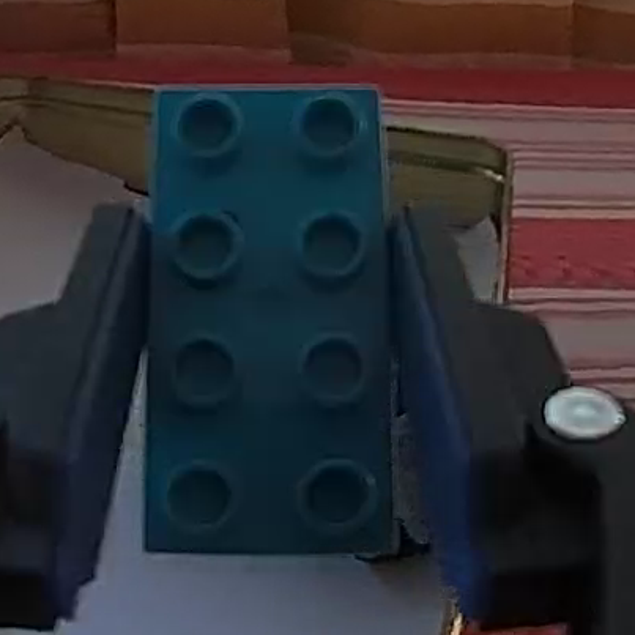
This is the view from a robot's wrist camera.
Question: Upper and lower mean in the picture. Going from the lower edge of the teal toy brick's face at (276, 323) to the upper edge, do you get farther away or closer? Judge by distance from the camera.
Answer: farther away

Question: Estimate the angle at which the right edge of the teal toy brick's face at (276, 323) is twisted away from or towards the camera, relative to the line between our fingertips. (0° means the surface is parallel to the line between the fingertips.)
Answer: 0°

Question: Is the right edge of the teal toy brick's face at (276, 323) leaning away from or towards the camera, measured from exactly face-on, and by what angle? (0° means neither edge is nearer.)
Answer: away by 1°

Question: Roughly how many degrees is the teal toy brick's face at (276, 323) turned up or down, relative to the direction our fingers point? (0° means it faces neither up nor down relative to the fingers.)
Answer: up by 45°

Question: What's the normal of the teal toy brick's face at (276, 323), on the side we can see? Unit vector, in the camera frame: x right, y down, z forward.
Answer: (0.06, -0.18, -0.98)

